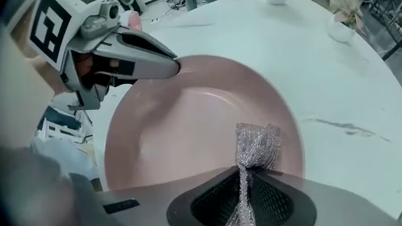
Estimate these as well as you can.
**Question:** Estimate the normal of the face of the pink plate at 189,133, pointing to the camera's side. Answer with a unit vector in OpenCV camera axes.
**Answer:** [-0.38, -0.25, -0.89]

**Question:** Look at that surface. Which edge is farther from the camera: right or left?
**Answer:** Left.

